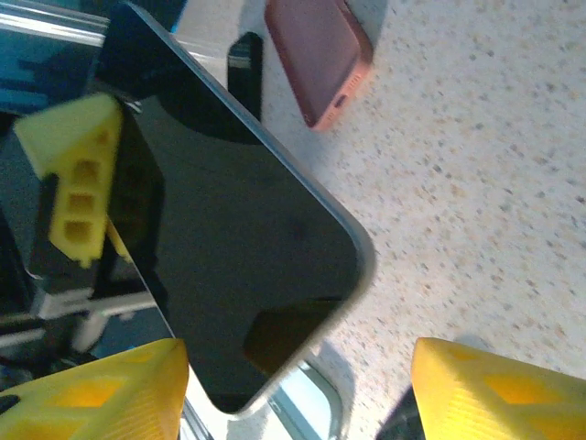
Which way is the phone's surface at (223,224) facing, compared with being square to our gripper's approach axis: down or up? Up
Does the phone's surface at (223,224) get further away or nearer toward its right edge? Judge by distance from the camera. Nearer
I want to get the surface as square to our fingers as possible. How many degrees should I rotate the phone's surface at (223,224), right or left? Turn it right by 41°
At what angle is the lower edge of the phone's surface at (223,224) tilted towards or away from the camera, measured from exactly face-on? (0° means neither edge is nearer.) 0°
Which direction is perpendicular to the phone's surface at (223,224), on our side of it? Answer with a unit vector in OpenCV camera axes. x=-0.62, y=-0.01, z=-0.78
